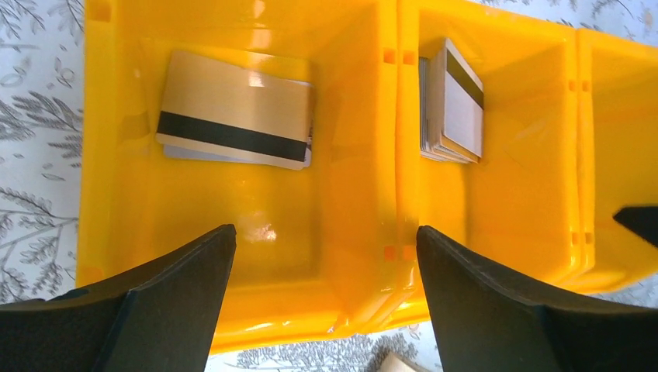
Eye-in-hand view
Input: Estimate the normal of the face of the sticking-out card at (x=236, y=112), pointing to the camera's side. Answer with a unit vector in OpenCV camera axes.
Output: [0.37, -0.02, -0.93]
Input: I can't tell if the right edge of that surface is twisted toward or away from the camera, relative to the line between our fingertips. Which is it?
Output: Away from the camera
